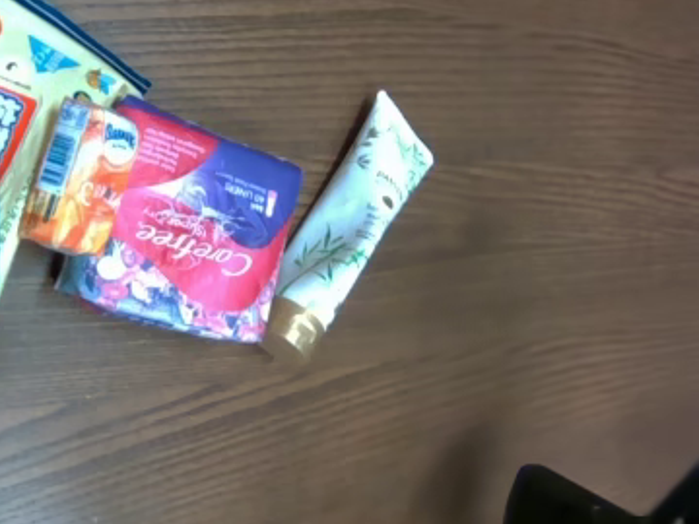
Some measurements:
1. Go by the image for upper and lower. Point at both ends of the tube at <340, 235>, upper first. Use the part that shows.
<416, 106> and <270, 354>
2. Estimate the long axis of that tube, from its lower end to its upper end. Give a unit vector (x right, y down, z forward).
[0.42, -0.76, 0.49]
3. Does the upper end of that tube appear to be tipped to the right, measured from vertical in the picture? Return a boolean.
true
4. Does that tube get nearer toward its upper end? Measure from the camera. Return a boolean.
false
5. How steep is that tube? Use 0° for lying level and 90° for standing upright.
8 deg
